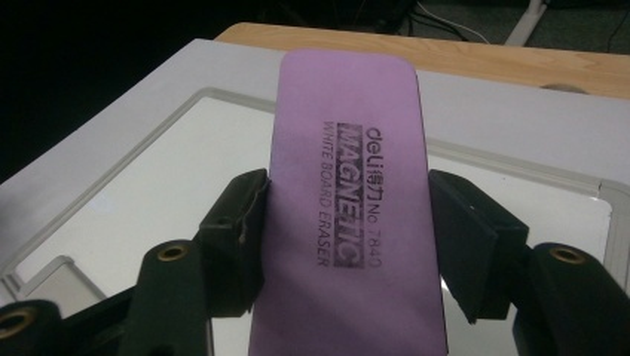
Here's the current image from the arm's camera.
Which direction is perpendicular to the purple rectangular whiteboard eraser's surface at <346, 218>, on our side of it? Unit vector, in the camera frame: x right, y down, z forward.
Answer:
(0.00, -0.38, -0.93)
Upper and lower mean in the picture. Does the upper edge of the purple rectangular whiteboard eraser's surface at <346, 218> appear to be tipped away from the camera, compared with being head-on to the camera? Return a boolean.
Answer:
true
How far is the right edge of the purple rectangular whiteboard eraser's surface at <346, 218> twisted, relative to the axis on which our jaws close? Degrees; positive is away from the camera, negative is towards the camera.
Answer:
0
